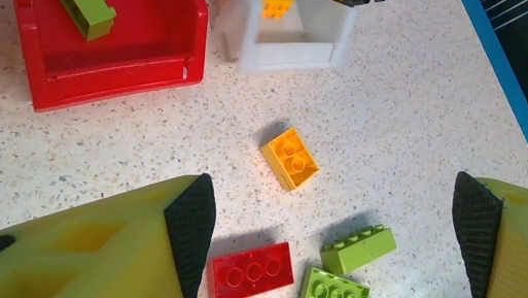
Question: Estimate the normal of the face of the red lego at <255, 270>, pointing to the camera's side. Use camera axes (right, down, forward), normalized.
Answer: (0.37, -0.14, -0.92)

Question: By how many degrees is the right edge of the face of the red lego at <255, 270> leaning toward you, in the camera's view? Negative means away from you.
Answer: -21

